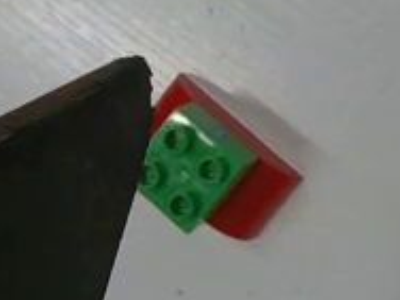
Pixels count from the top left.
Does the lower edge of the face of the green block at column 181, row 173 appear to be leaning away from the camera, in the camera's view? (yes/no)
yes

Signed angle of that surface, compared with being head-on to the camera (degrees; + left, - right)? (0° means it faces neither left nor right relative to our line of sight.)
21

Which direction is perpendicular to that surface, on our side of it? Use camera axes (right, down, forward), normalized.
x=-0.33, y=0.13, z=-0.93

